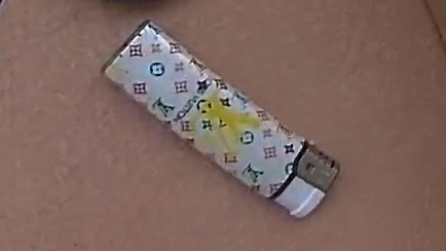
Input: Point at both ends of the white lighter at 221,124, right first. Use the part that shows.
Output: 323,198 and 124,43
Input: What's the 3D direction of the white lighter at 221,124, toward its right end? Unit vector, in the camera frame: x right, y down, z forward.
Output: x=0.75, y=0.63, z=0.22
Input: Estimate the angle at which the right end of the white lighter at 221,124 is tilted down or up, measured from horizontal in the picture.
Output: 38 degrees down
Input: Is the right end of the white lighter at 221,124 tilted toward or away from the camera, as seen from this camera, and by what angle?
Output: 13 degrees away from the camera
